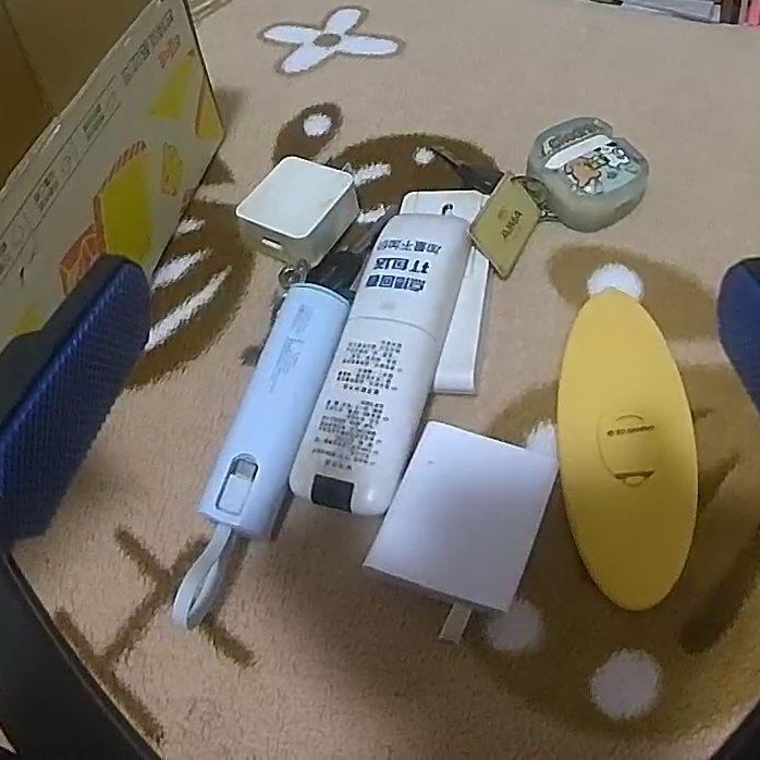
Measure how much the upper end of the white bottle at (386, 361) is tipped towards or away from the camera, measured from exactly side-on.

22° away

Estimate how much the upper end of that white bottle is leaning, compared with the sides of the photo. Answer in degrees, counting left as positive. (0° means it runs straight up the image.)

-17

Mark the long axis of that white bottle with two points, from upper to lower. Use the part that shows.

(432, 208) and (339, 511)

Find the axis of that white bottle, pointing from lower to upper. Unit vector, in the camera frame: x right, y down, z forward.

(0.27, -0.91, 0.32)

